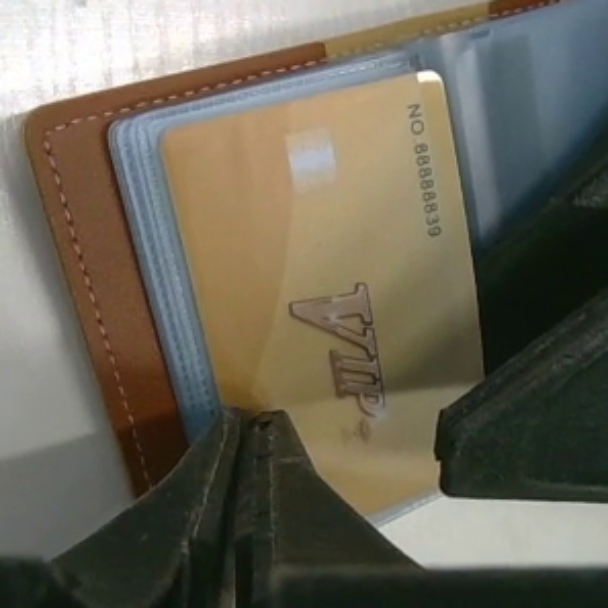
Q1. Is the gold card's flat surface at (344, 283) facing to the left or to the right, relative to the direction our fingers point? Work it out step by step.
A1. Normal (right, down, forward): x=0.38, y=0.20, z=-0.90
Fingers: x=-0.02, y=-0.75, z=0.67
Result: right

